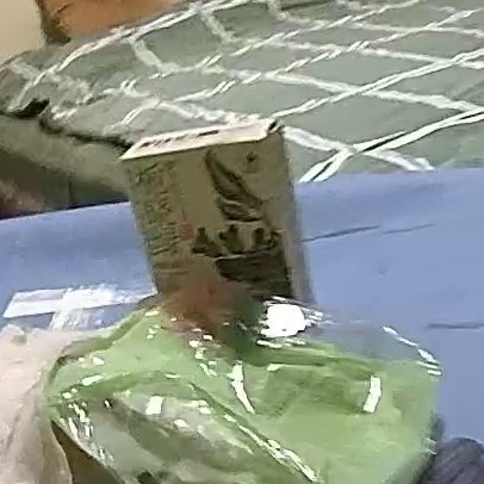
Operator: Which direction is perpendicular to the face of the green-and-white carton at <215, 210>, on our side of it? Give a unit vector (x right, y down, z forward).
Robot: (-0.20, 0.42, -0.89)
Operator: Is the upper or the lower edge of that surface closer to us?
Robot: The upper edge
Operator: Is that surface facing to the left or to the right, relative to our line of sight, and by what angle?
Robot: 15° to the left
